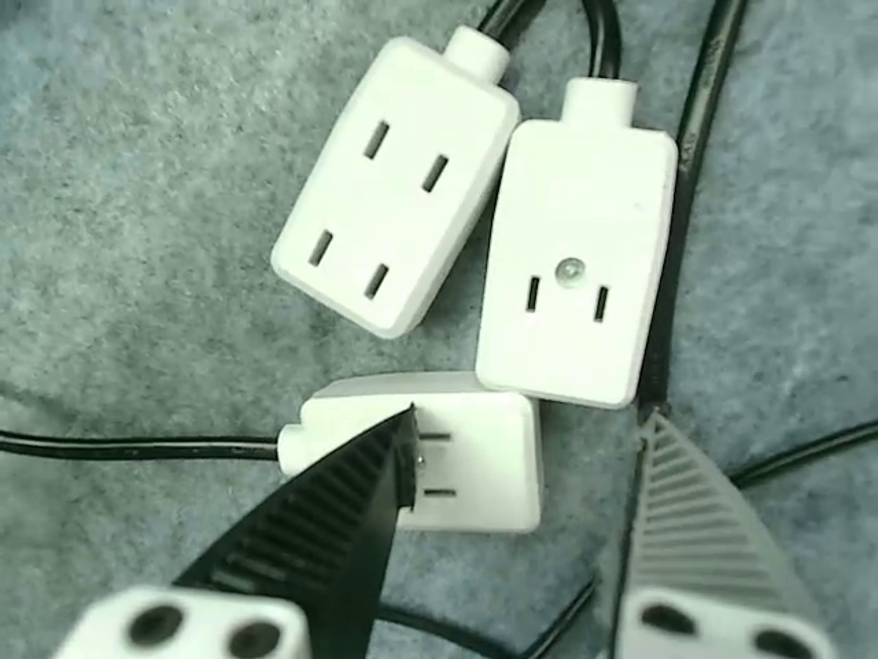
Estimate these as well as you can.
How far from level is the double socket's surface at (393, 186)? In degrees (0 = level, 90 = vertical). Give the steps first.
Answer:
Normal (right, down, forward): (-0.15, 0.21, -0.97)
Up: (-0.20, 0.28, -0.94)
Result: 5 degrees.
